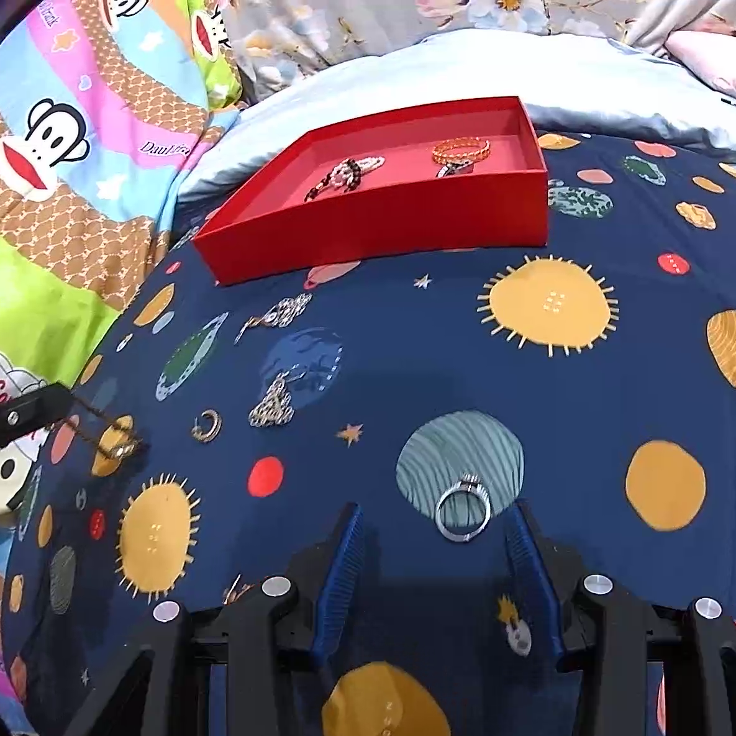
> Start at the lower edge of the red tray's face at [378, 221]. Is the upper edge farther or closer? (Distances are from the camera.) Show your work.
Normal (right, down, forward): x=-0.20, y=0.80, z=-0.56
Result: Closer.
